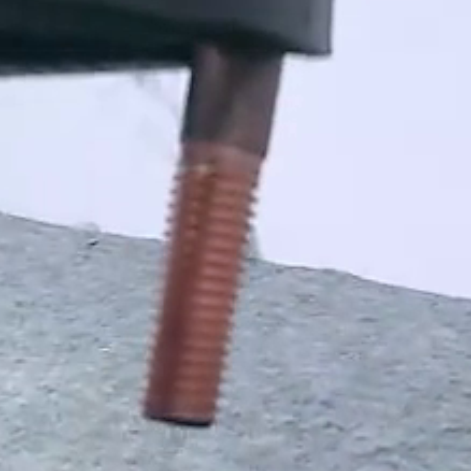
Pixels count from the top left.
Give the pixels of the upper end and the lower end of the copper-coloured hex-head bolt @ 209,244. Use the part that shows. 243,49 and 177,424
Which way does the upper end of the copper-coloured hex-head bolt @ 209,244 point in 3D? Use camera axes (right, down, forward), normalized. x=0.18, y=-0.98, z=0.10
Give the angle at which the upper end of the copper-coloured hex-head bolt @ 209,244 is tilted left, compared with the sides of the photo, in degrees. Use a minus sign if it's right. -10
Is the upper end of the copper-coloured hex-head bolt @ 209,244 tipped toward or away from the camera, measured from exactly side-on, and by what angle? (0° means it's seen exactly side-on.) Away by 5 degrees
